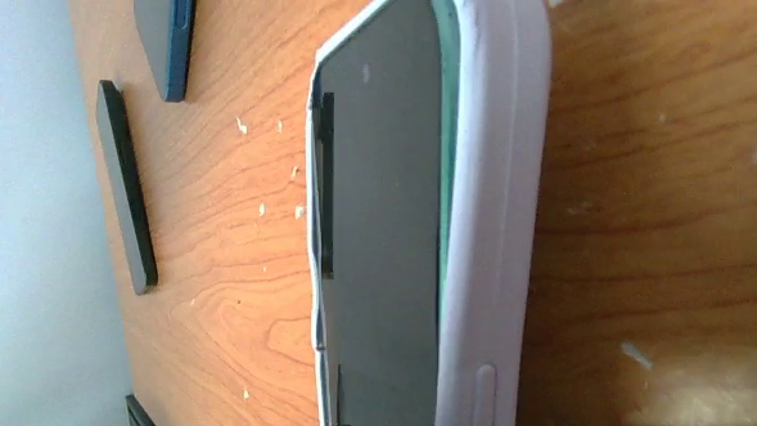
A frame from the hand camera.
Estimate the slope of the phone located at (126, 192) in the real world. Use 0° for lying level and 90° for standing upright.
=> 1°
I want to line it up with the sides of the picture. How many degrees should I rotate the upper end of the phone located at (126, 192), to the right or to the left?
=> turn it right by 12°
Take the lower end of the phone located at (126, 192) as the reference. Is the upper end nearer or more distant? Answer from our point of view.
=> more distant
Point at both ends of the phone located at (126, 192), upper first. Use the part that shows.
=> (103, 80) and (148, 293)
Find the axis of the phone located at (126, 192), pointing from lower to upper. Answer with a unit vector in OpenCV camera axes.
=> [-0.21, -0.96, 0.19]
